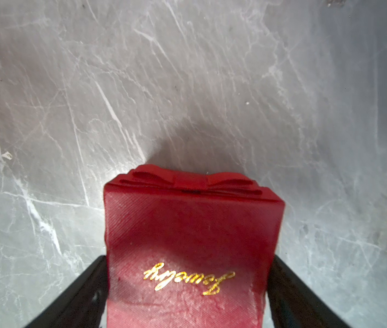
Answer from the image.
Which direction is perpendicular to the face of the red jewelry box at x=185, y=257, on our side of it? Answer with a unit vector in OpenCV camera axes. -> (0.05, 0.20, -0.98)
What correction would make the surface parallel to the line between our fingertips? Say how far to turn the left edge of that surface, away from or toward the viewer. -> Turn it away from the viewer by 2°.
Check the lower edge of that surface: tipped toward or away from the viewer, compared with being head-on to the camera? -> Away from the viewer.
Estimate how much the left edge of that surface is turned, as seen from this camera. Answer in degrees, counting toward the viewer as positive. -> 1
